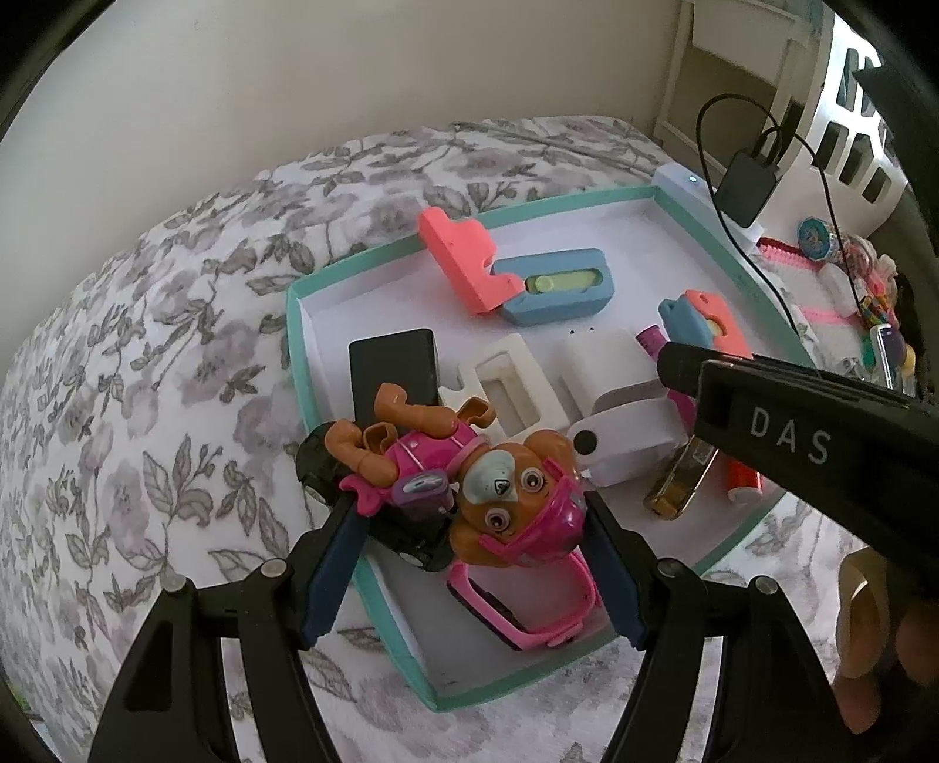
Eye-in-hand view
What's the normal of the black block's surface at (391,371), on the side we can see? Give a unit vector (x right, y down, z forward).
(-0.03, -0.38, -0.93)
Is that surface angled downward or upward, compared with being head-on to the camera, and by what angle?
up by 24°
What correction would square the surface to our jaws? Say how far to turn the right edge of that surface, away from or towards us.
turn it away from us by 3°
